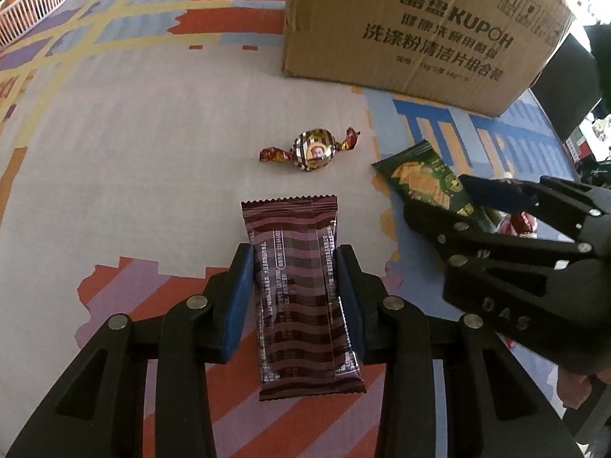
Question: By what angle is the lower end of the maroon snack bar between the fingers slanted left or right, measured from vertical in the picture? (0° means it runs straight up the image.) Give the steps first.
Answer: Ends: lower x=313, y=401; upper x=286, y=197
Result: right by 7 deg

